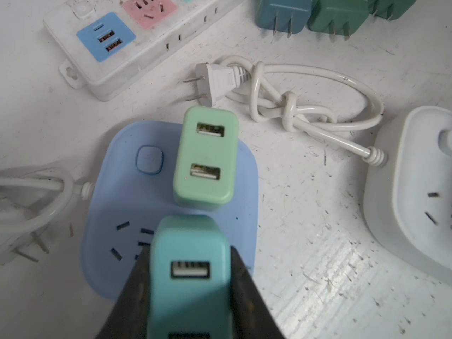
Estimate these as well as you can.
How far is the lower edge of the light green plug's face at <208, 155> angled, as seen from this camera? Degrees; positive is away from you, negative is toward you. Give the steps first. Normal (right, down, forward): (0.16, -0.18, -0.97)
Result: -13
